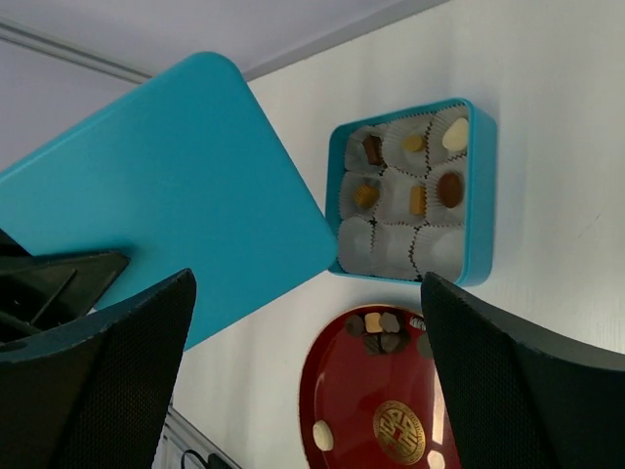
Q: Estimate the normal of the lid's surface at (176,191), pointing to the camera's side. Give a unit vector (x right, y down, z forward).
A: (0.23, 0.40, -0.89)
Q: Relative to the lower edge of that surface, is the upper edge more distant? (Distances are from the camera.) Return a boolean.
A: false
